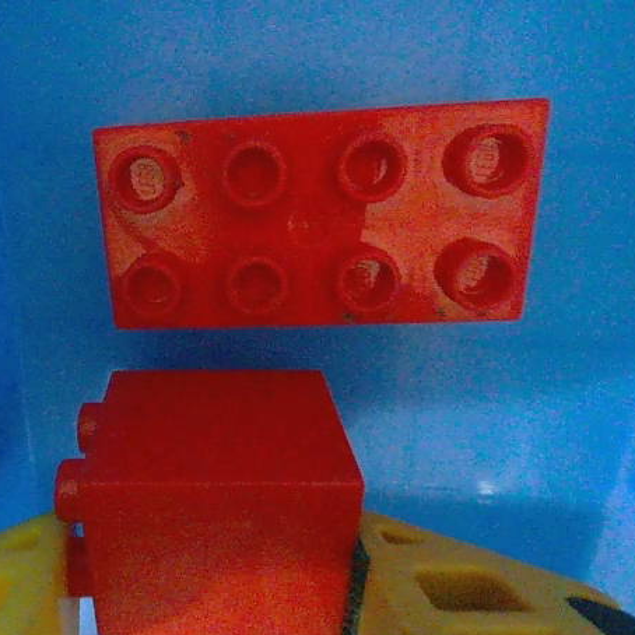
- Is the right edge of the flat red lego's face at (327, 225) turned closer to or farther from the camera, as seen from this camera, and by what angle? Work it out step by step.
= Normal (right, down, forward): x=0.10, y=0.29, z=-0.95
Result: 7° farther
